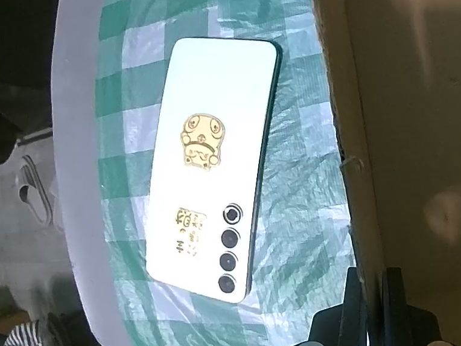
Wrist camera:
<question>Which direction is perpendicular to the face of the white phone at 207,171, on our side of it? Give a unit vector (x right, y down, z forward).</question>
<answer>x=-0.38, y=0.03, z=-0.92</answer>
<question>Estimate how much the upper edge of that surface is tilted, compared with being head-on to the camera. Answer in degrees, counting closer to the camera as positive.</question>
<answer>1</answer>
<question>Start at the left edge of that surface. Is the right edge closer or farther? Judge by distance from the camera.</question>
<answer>closer</answer>
